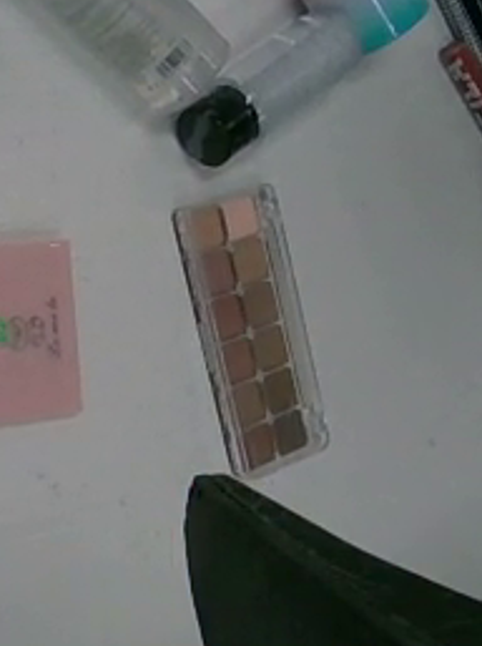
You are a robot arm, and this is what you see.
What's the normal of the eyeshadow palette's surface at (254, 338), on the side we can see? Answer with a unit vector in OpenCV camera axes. [0.67, -0.01, -0.75]
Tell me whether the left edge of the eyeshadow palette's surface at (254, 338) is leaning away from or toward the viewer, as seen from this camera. toward the viewer
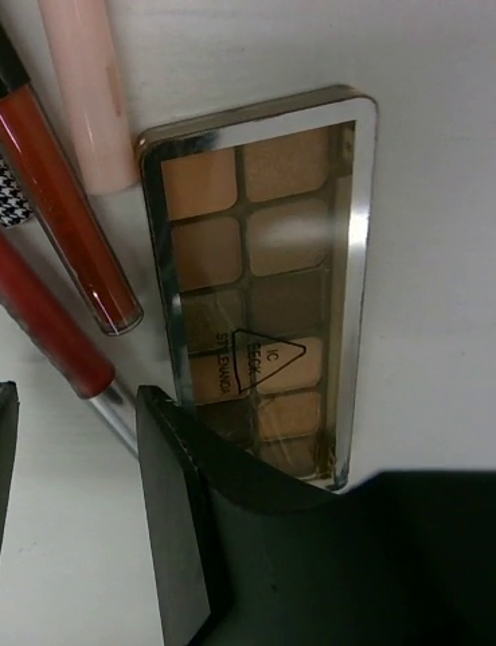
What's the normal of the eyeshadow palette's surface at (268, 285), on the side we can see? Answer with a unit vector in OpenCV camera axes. [0.27, 0.56, -0.78]
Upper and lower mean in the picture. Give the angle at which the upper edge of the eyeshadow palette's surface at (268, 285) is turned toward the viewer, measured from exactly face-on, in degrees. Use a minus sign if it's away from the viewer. 32
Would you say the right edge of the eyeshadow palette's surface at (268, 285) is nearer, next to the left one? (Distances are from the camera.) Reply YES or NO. NO
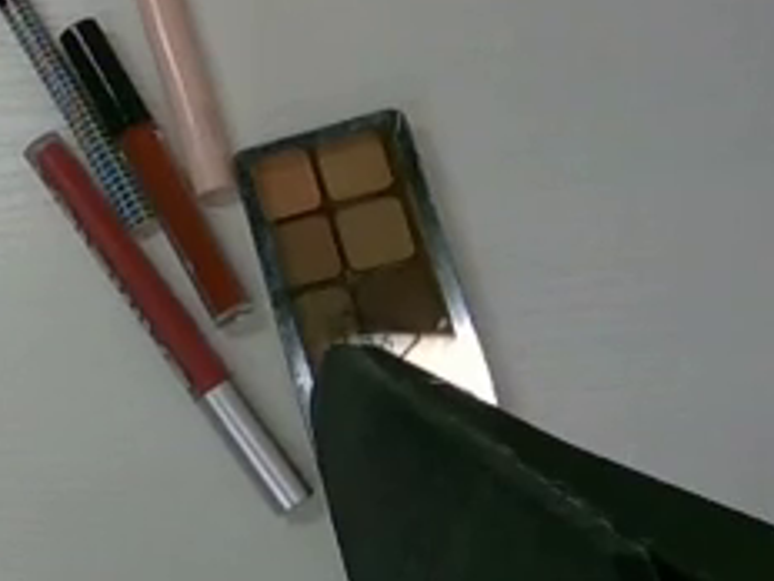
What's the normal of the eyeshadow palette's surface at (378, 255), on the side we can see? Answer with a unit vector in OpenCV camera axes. [0.04, -0.11, -0.99]
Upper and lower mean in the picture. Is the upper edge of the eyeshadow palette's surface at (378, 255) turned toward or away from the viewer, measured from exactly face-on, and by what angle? away from the viewer by 8 deg
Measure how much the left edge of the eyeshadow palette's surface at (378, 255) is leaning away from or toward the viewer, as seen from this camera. toward the viewer by 2 deg
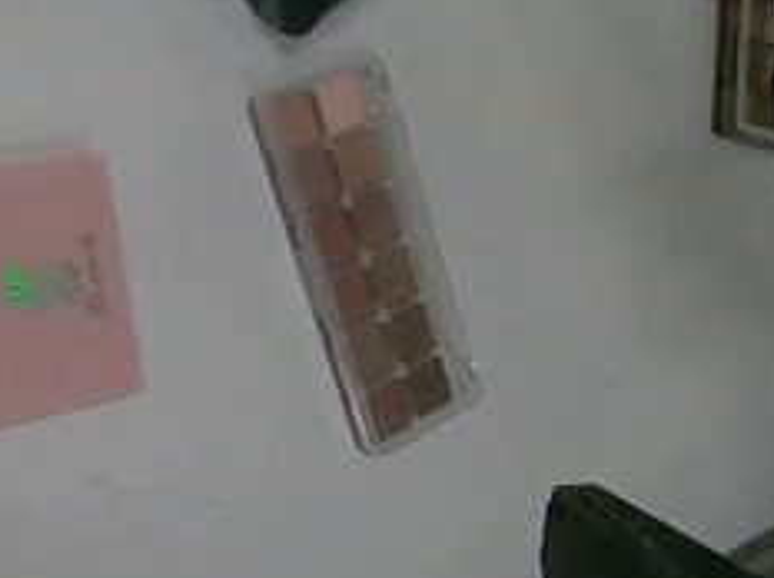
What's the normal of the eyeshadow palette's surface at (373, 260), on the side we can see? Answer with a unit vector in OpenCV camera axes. [0.67, -0.02, -0.75]
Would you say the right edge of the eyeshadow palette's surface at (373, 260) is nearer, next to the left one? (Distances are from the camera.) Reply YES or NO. NO
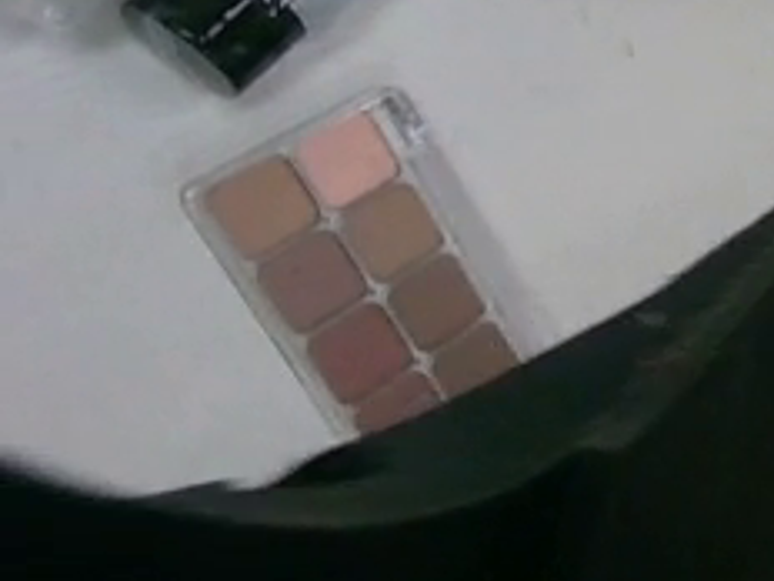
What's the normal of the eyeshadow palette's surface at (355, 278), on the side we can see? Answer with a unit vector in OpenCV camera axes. [0.34, 0.06, -0.94]
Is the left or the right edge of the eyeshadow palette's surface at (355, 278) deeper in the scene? the right edge
